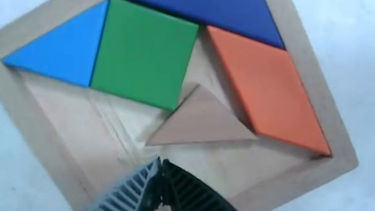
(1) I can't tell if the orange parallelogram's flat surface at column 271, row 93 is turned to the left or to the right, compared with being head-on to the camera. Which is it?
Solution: right
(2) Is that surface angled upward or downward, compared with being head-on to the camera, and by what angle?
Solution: 6° down
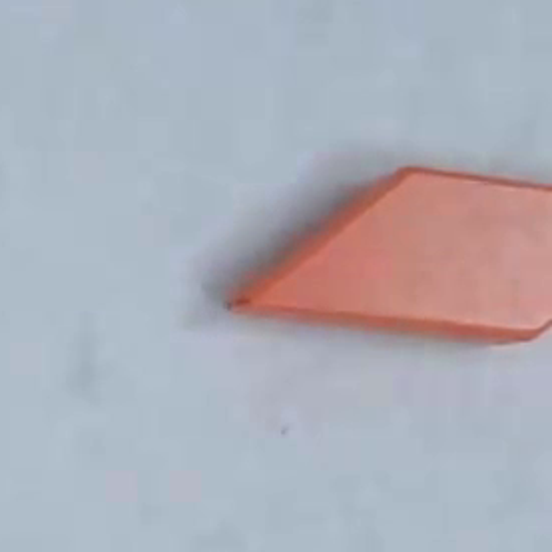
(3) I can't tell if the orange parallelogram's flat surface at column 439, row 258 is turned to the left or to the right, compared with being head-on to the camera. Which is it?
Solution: right
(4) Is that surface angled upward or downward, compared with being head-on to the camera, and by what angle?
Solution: 6° up
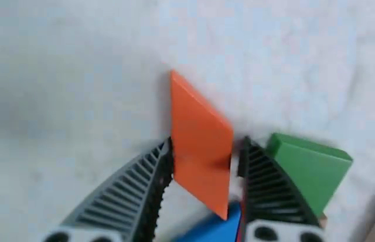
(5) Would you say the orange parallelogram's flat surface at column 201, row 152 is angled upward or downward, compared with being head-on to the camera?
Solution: down
